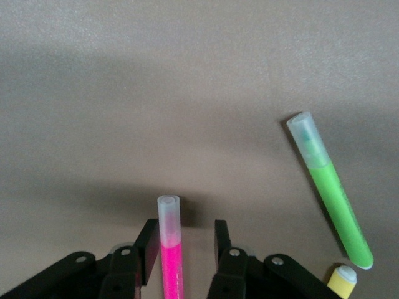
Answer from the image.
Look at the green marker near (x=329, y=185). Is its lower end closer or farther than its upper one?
farther

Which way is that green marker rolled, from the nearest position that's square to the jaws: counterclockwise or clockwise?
CCW

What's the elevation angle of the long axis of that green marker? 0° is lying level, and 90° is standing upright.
0 degrees

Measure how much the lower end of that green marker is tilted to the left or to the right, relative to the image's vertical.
24 degrees right

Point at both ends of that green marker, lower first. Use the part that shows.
(x=366, y=269) and (x=297, y=114)

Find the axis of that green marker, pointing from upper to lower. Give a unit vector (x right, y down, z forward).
(0.50, 0.83, 0.25)

